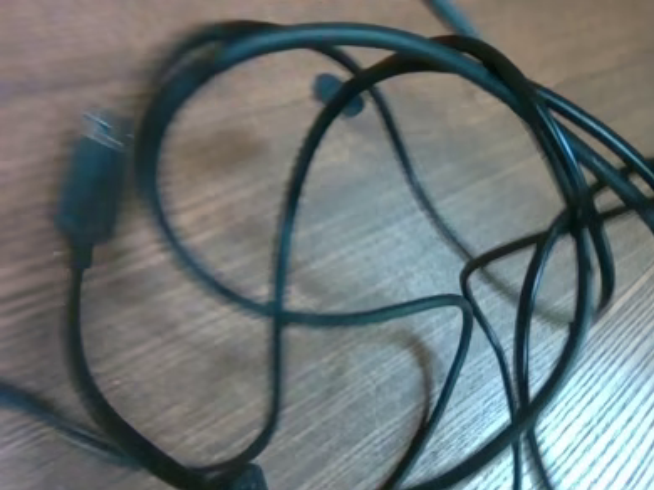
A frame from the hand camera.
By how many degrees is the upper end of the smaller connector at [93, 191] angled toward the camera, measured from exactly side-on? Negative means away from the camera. -17
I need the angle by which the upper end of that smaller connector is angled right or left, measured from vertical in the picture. 12° right
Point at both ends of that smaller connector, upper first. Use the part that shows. [109, 115] and [77, 267]
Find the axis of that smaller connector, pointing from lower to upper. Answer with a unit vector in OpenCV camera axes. [0.12, -0.95, 0.28]
